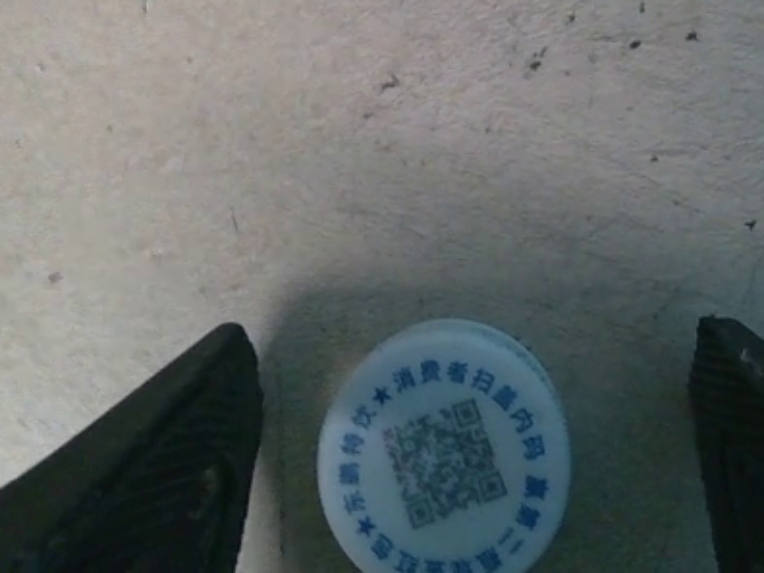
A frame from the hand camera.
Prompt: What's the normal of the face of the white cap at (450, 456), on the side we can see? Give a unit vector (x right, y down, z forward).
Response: x=-0.13, y=0.02, z=-0.99

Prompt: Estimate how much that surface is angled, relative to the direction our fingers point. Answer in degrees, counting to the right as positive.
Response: 0

